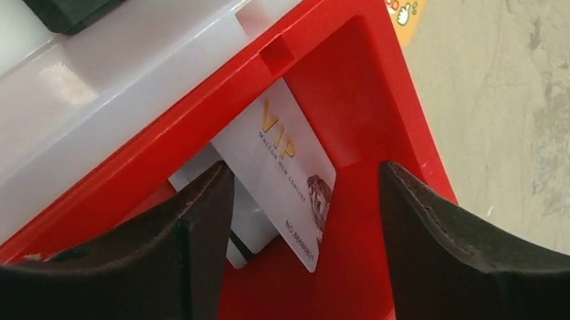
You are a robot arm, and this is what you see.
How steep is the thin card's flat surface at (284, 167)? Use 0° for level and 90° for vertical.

16 degrees

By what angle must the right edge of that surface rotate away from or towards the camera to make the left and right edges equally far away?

turn it towards the camera by 46 degrees

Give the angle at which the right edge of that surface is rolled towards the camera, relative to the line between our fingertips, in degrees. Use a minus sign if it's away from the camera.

-49

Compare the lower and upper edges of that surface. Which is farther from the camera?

lower

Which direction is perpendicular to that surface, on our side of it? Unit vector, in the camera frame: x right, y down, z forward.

x=0.72, y=0.12, z=-0.69

